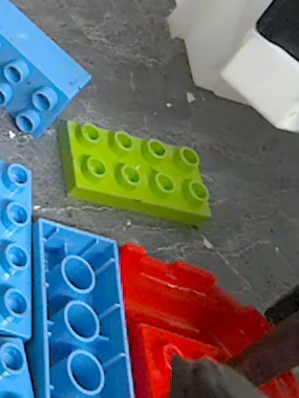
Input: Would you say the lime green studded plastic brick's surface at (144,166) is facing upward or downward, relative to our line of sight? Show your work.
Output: Normal (right, down, forward): (0.54, -0.46, -0.70)
Result: Upward.
